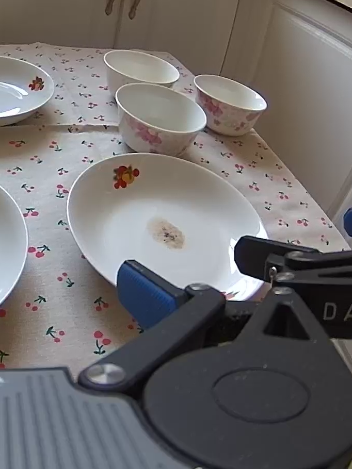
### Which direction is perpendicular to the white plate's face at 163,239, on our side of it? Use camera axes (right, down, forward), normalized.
[0.29, -0.67, -0.68]

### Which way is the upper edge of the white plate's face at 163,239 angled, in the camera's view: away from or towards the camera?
Away from the camera.

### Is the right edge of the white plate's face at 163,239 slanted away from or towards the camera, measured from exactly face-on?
Away from the camera.

